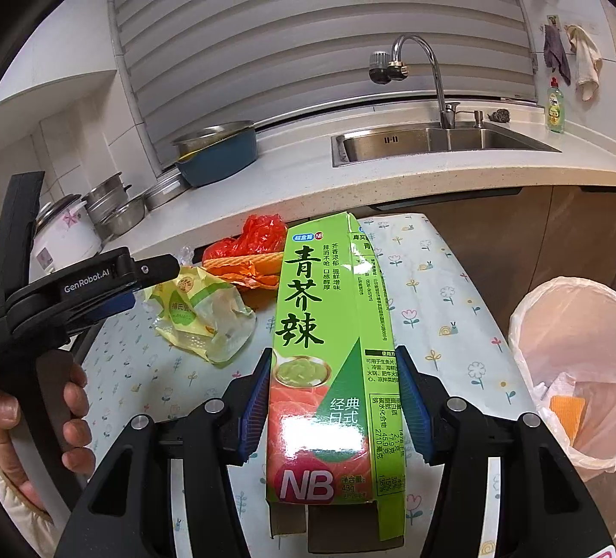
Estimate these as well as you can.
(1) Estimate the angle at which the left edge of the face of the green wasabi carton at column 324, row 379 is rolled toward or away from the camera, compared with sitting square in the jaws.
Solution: 1 degree away
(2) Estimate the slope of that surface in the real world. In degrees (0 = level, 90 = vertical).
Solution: 16 degrees
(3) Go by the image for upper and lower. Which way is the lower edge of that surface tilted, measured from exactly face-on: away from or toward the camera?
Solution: Toward
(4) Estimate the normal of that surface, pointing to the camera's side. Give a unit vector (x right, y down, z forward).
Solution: x=-0.09, y=-0.66, z=-0.75
